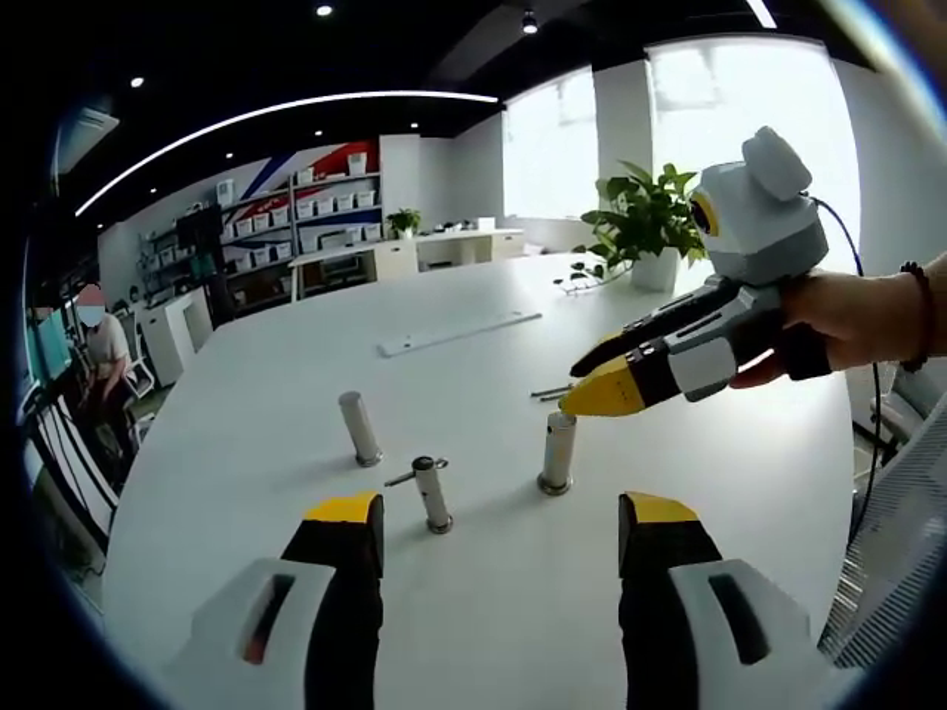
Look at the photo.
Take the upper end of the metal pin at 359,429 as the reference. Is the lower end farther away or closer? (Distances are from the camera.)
farther away

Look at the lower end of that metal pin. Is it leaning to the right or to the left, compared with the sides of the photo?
right

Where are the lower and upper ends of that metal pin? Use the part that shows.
372,465 and 347,392

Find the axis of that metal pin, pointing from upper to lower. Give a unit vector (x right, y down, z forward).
(0.07, 0.90, 0.42)

